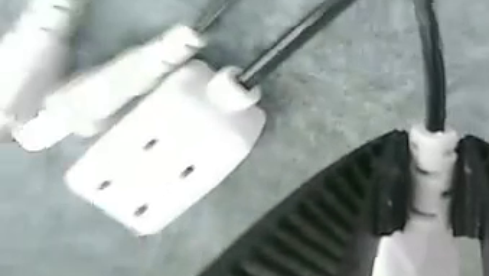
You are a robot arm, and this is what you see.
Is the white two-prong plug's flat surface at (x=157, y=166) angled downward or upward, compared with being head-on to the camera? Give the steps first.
Normal (right, down, forward): x=-0.31, y=0.57, z=-0.76
Result: downward
